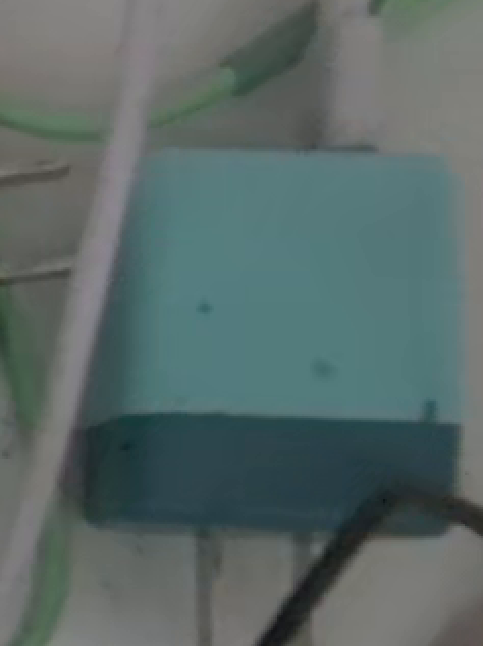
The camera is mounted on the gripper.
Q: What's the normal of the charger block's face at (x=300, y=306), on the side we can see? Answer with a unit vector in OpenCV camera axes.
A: (0.34, -0.20, -0.92)
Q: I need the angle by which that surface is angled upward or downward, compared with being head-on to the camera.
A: Up by 13 degrees.
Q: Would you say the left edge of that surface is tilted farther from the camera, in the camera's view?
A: No.
